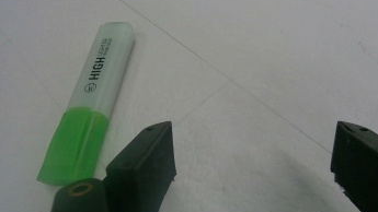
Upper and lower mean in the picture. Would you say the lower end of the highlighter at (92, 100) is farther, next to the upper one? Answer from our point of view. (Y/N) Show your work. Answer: Ends: lower (61, 186); upper (122, 20)
Axis, upper to lower (right, down, forward): x=-0.10, y=0.82, z=-0.56
Result: N
